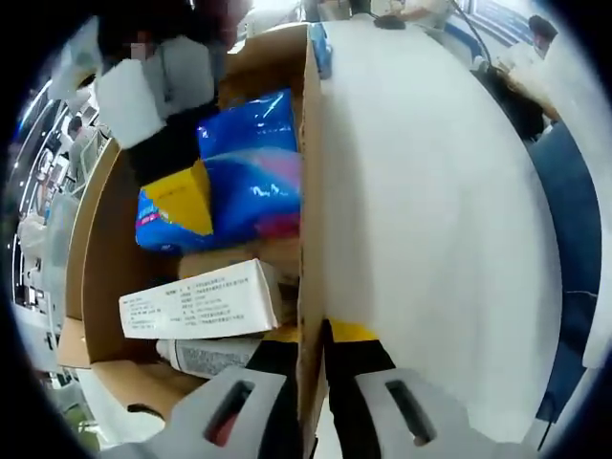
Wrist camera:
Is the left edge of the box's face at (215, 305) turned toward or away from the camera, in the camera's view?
Away
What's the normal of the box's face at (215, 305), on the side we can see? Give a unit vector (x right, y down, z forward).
(-0.19, -0.30, -0.93)
